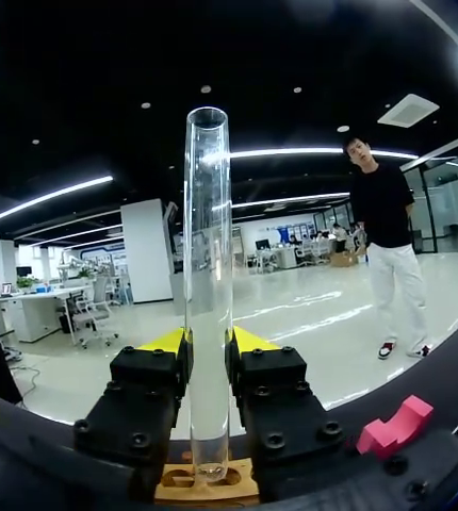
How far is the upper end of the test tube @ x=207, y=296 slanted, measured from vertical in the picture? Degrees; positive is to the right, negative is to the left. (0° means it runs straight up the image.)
0
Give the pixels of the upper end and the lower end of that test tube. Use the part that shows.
x=209, y=107 and x=209, y=481
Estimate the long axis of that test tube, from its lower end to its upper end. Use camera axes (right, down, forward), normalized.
(0.00, -1.00, 0.08)
